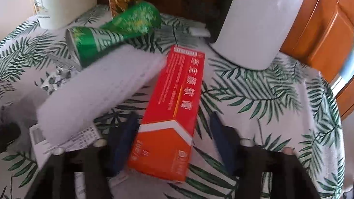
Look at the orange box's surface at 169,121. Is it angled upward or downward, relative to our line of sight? upward
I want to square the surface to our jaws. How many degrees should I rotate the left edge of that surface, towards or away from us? turn it 7° away from us
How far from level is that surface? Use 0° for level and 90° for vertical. 1°
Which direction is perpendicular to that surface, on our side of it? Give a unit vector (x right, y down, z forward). (0.15, -0.54, -0.83)
